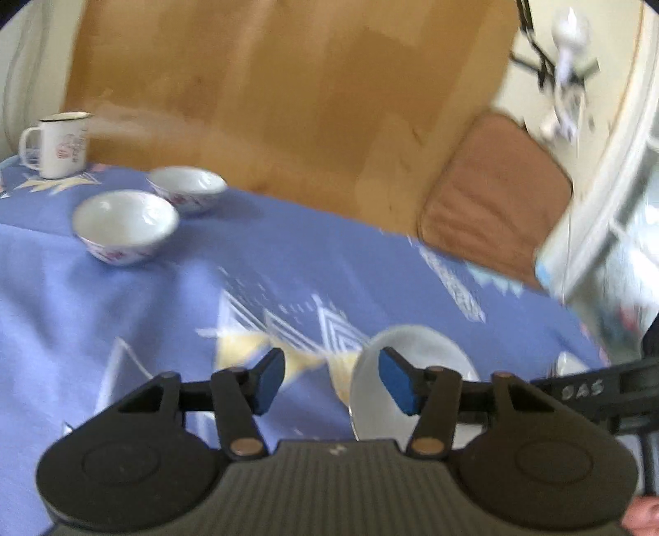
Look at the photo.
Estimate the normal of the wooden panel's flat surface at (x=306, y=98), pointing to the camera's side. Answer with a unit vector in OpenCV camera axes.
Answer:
x=0.12, y=0.56, z=-0.82
